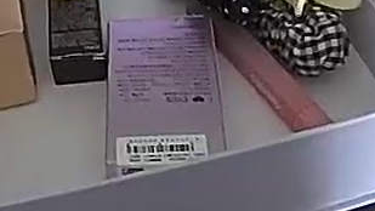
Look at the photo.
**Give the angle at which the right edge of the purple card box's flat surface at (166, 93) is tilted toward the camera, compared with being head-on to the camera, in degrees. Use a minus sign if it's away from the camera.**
-2

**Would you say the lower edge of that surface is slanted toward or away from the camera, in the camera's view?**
toward the camera

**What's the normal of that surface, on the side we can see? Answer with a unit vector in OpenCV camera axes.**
x=0.05, y=-0.67, z=-0.74

